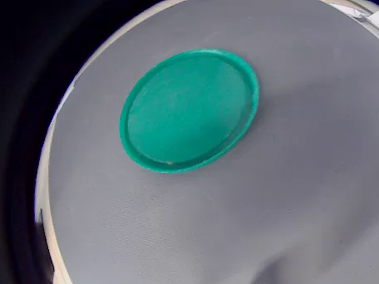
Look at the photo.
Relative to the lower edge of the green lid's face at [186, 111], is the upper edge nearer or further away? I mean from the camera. Further away.
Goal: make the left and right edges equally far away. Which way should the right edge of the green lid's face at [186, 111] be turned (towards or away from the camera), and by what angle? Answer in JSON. {"turn": "away", "degrees": 13}
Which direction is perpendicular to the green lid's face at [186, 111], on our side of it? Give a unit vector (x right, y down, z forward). x=-0.19, y=-0.31, z=-0.93
